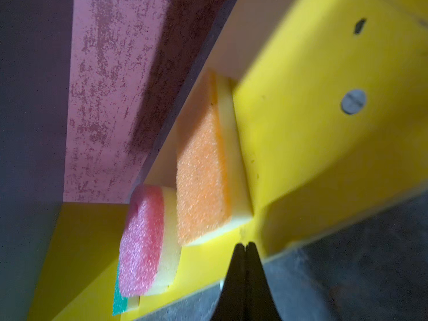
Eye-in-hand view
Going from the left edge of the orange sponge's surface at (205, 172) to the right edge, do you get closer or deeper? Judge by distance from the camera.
closer

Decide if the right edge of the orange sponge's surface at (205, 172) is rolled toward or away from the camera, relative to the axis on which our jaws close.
toward

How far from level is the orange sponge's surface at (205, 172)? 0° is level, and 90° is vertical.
4°

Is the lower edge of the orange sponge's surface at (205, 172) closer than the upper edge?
yep

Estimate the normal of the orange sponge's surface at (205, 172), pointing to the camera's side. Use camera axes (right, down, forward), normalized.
[-0.84, -0.16, -0.52]

